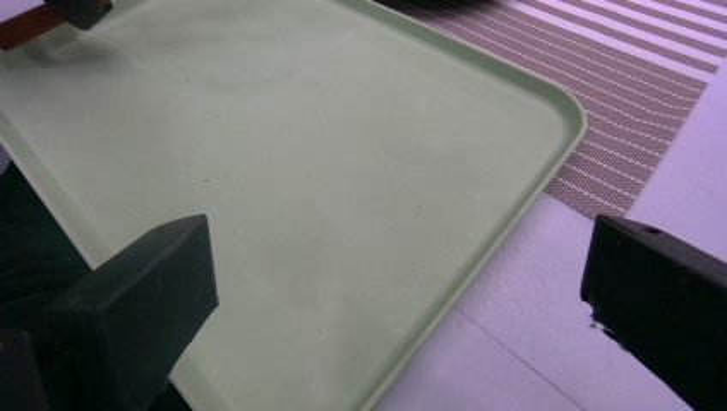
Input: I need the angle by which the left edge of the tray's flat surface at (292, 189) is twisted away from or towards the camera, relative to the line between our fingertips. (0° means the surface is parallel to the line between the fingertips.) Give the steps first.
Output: Normal (right, down, forward): x=-0.05, y=-0.53, z=-0.85
Line between the fingertips: x=1.00, y=0.01, z=0.01
Result: Away by 4°
